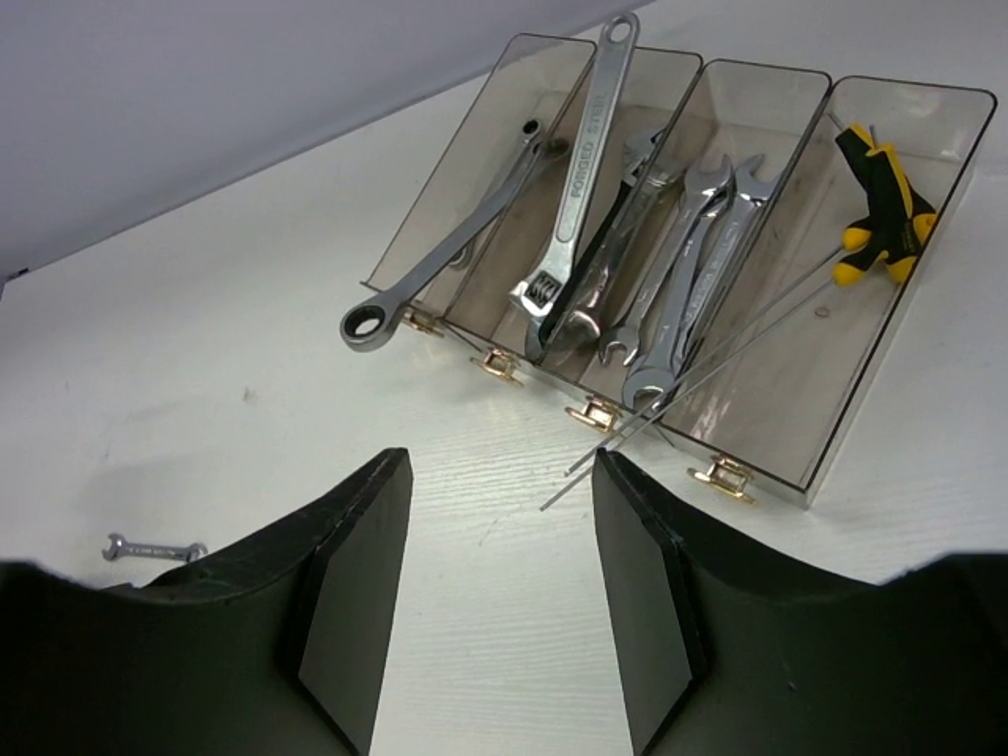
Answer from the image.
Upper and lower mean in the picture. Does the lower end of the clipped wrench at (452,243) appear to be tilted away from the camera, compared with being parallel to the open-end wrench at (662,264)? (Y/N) N
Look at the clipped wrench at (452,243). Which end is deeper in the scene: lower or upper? upper
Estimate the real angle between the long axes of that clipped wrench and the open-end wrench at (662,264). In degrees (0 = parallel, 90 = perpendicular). 22 deg
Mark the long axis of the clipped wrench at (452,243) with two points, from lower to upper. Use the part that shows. (350,347) and (559,136)
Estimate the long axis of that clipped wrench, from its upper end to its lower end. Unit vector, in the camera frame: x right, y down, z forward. [-0.59, 0.71, -0.39]
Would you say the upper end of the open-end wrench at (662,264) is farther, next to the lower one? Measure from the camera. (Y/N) Y
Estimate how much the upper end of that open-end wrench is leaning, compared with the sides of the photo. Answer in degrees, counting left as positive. -27
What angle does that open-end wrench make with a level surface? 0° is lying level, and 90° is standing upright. 1 deg
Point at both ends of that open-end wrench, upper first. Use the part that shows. (719,153) and (610,366)
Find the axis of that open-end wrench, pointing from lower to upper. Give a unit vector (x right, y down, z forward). [0.47, -0.88, 0.08]
